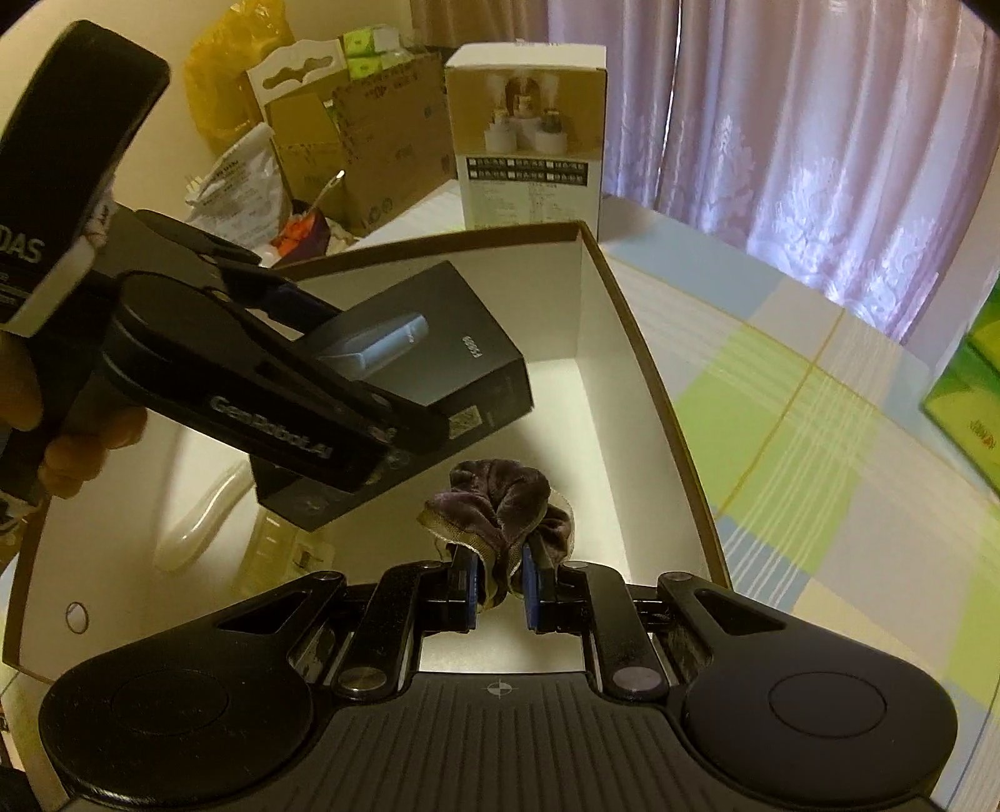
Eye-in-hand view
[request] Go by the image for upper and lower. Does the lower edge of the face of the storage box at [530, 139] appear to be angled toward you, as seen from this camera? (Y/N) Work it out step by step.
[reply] Normal (right, down, forward): x=-0.19, y=0.80, z=-0.57
Result: N
